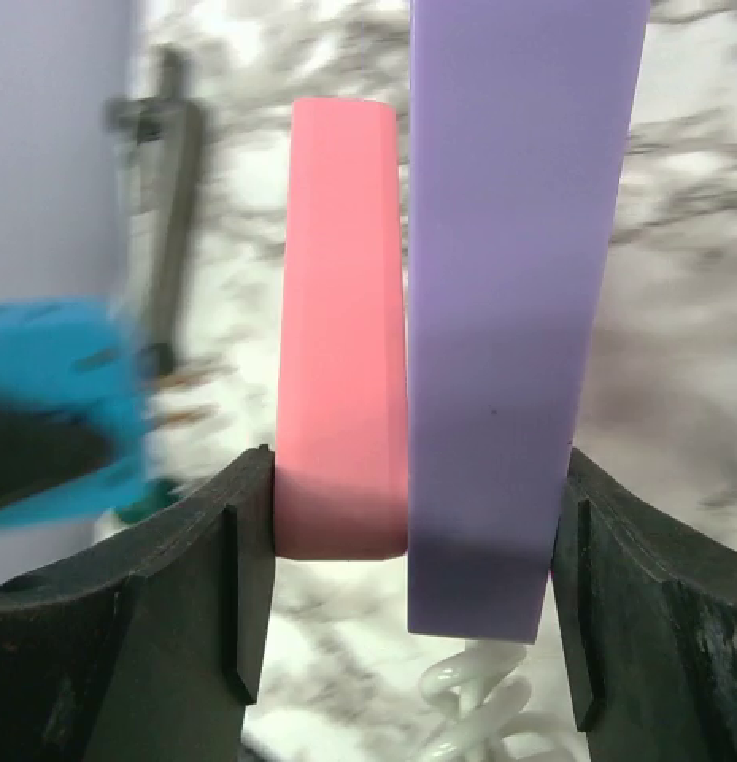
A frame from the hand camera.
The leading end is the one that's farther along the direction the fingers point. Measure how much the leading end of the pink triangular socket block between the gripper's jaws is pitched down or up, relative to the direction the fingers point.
Up by 16 deg.
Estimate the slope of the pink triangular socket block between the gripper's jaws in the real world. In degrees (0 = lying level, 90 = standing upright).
14 deg.
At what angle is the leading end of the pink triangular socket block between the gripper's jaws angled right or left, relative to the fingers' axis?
Left by 3 deg.
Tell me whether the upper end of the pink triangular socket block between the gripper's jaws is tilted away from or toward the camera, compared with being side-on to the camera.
Away from the camera.
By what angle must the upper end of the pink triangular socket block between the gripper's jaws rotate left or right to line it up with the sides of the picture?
0 deg.
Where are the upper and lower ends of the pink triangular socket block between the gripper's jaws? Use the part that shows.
<344, 99> and <340, 559>
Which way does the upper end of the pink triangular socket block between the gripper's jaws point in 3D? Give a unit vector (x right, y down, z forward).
x=-0.01, y=-0.91, z=0.42
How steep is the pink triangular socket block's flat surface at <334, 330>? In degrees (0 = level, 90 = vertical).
49 deg.
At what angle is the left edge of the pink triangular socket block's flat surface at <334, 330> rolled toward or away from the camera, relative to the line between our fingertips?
Toward the camera by 6 deg.
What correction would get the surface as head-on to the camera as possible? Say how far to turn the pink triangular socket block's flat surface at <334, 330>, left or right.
Turn it right by 4 deg.
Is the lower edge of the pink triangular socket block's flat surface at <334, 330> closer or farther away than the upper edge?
Closer.
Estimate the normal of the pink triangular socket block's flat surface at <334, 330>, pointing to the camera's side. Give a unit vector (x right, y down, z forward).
x=-0.01, y=-0.42, z=-0.91
